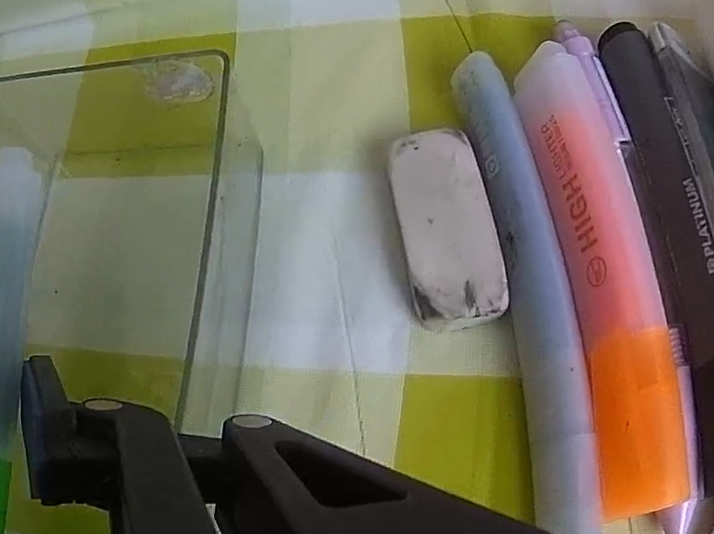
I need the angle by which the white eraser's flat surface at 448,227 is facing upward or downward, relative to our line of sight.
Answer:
23 degrees up.
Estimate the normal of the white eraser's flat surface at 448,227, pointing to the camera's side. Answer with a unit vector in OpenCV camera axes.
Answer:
(-0.05, -0.34, -0.94)
